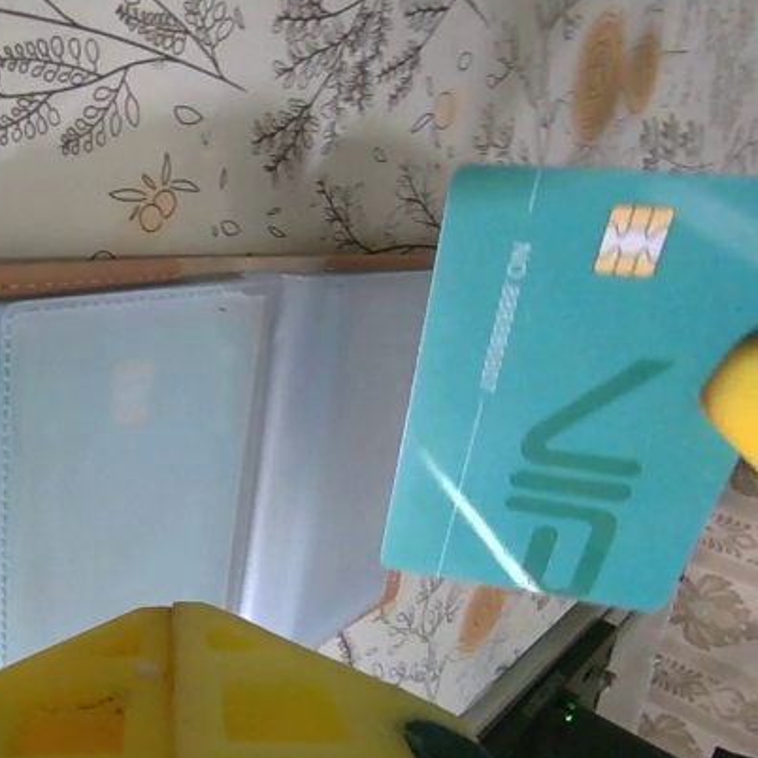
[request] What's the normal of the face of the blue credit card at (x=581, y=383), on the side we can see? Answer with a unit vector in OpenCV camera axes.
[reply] (-0.04, 0.33, -0.94)
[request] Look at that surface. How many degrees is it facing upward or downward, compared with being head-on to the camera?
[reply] 20 deg downward
